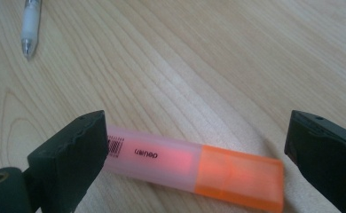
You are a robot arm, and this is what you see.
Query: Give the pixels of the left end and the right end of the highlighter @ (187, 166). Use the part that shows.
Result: (100, 146) and (284, 188)
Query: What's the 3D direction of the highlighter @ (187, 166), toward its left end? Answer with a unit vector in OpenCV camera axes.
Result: x=-0.96, y=-0.17, z=0.22
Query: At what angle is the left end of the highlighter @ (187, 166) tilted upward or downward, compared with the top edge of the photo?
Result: 13° upward
